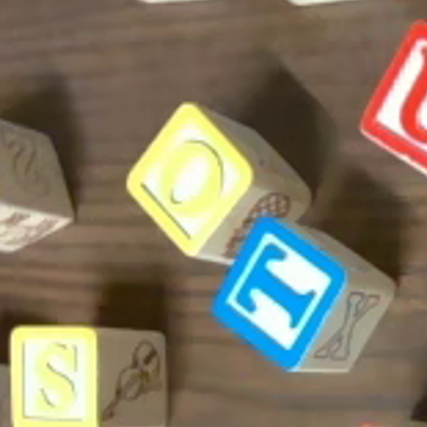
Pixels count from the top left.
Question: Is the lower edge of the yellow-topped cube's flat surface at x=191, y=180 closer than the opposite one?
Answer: yes

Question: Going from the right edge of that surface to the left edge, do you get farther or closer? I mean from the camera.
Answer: farther

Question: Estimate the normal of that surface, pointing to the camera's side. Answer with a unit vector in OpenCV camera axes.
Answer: (-0.58, -0.16, -0.80)

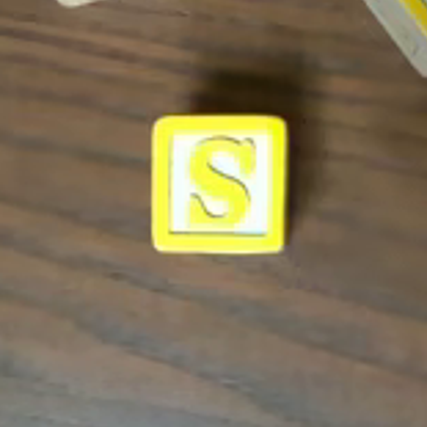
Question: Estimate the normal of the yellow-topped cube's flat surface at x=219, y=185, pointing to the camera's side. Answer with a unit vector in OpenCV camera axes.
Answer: (-0.11, -0.05, -0.99)

